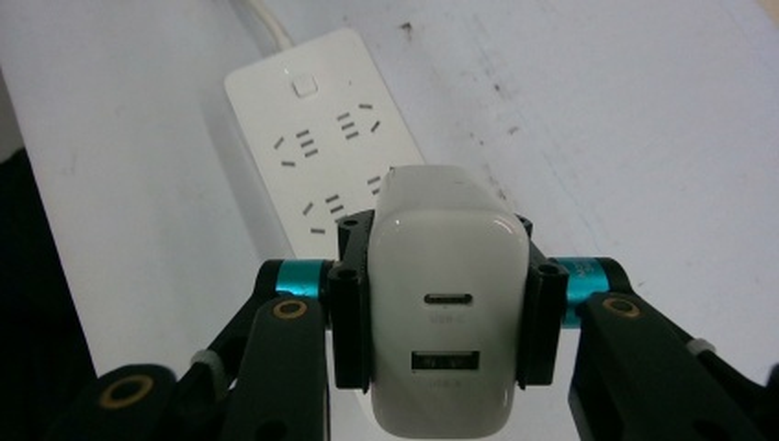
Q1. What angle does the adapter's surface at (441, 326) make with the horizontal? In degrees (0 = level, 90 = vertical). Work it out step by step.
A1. Normal (right, down, forward): x=-0.01, y=0.26, z=-0.97
Up: x=0.03, y=-0.21, z=-0.98
Result: 27 degrees.

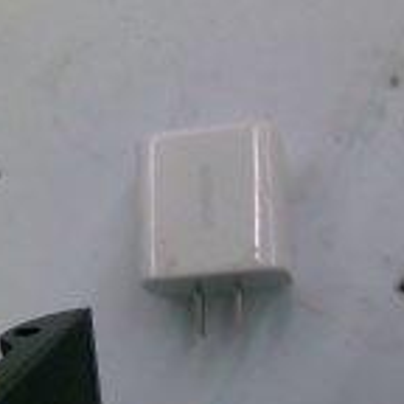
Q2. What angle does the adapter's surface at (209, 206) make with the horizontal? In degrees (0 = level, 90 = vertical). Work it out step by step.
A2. Normal (right, down, forward): x=-0.18, y=-0.42, z=-0.89
Up: x=-0.21, y=-0.37, z=-0.90
Result: 3 degrees.

